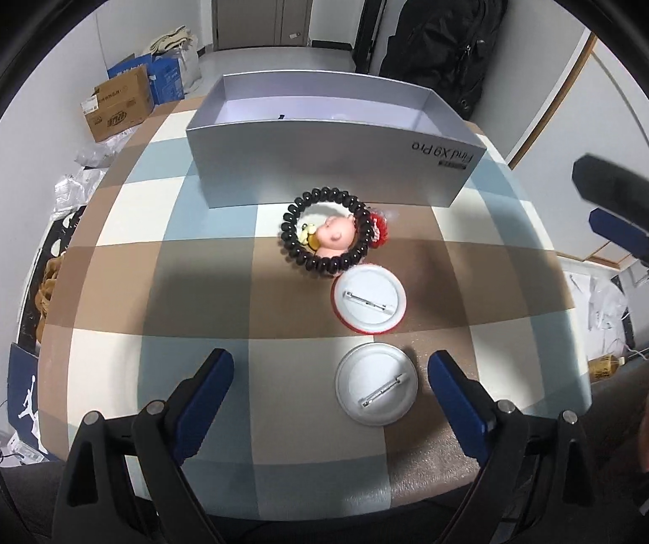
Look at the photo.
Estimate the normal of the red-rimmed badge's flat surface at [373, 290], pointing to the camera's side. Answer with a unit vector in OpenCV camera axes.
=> (0.11, -0.47, -0.87)
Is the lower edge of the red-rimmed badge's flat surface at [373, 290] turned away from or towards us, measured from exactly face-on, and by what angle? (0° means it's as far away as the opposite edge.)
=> towards us by 25°
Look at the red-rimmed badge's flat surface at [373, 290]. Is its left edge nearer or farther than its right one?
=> nearer
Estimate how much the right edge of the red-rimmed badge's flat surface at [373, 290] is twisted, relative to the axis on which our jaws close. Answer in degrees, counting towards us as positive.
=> -7
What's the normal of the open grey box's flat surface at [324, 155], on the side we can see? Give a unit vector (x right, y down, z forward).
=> (0.11, 0.88, -0.47)
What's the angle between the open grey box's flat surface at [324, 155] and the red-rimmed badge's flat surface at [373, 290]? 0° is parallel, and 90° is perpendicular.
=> 90°
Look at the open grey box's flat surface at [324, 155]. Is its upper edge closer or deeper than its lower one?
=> closer
